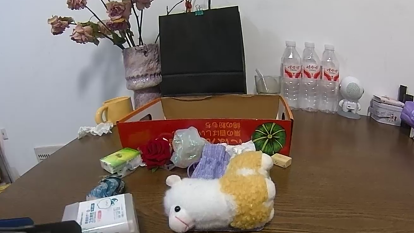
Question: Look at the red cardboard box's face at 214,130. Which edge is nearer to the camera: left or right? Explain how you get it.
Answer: Normal (right, down, forward): x=-0.20, y=0.32, z=-0.93
Result: right

